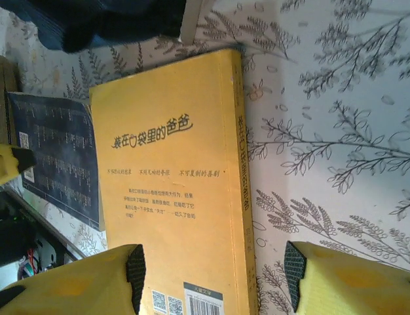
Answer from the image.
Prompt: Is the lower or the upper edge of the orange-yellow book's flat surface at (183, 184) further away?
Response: Lower.

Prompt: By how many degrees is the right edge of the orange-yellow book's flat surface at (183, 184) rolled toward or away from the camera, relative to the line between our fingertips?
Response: 33 degrees toward.

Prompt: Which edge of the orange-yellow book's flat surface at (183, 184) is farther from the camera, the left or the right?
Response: Left.

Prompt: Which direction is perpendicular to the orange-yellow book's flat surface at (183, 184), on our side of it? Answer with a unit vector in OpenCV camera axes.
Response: [-0.56, 0.13, -0.82]

